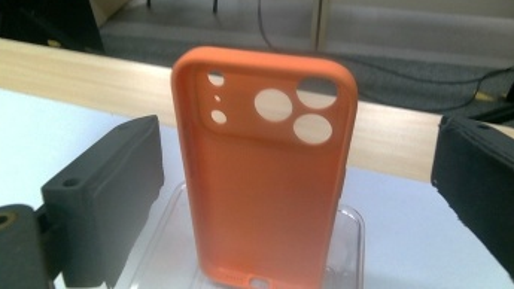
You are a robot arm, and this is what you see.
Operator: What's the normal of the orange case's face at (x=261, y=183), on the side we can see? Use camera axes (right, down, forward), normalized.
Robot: x=-0.23, y=0.59, z=-0.77
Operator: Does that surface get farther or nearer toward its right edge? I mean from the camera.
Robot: Nearer
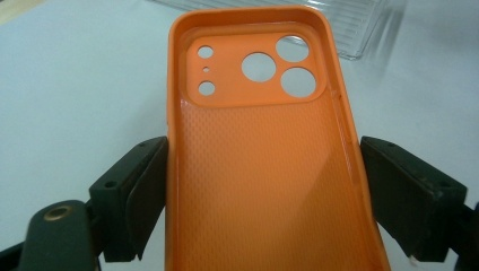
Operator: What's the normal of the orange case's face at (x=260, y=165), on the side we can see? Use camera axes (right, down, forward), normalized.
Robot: x=0.01, y=-0.31, z=-0.95
